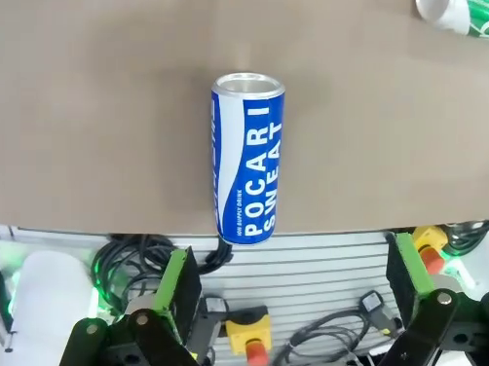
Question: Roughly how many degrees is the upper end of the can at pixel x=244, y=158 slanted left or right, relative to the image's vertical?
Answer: 0 deg

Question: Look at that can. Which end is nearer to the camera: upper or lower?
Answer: The upper end

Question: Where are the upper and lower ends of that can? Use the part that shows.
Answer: x=245, y=72 and x=245, y=243

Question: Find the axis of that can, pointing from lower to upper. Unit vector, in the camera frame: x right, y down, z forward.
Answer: [0.00, -0.84, -0.55]

